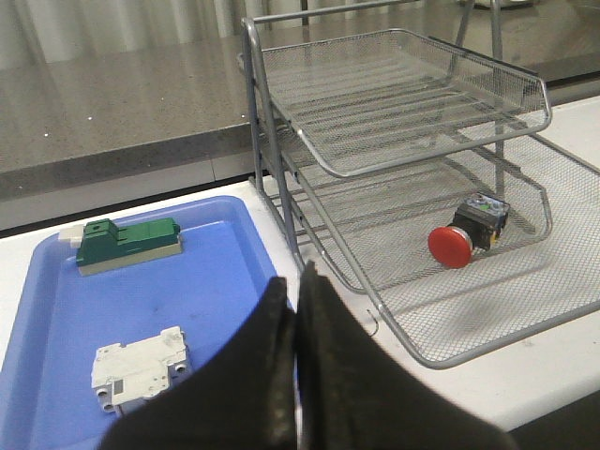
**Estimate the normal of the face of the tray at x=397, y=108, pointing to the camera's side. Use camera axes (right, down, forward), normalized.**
x=-0.10, y=-0.81, z=-0.57

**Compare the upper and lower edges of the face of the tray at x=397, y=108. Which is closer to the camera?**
Lower

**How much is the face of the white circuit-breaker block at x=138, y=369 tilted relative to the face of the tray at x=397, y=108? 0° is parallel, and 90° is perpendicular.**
3°

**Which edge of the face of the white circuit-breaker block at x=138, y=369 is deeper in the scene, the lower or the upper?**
Upper

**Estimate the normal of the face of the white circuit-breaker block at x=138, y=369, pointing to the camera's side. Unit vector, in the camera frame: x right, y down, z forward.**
x=-0.05, y=-0.81, z=-0.59

